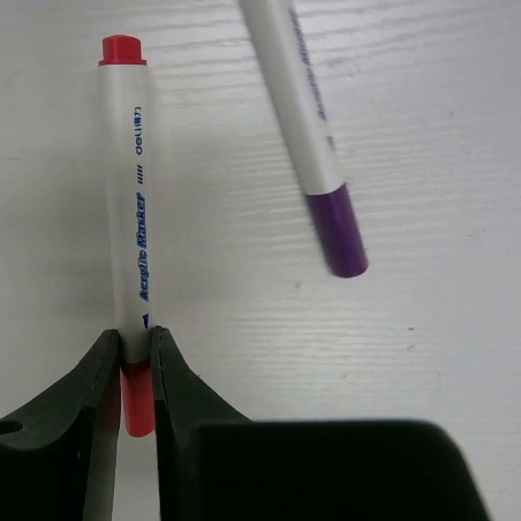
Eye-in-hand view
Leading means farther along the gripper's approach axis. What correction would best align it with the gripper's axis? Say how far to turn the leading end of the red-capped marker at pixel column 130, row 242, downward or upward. turn it 56 deg downward
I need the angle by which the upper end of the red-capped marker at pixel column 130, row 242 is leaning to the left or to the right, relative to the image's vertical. 2 deg to the left
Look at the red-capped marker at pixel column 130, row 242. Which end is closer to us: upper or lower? the upper end
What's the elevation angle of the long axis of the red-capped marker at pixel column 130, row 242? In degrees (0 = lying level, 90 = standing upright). 4 deg
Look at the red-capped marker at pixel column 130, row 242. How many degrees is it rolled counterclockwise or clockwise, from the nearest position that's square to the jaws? 1 deg counterclockwise
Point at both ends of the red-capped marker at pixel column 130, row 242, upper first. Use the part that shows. column 121, row 35 and column 138, row 436
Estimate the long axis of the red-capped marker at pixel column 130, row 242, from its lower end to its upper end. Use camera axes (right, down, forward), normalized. [0.03, -0.97, -0.23]
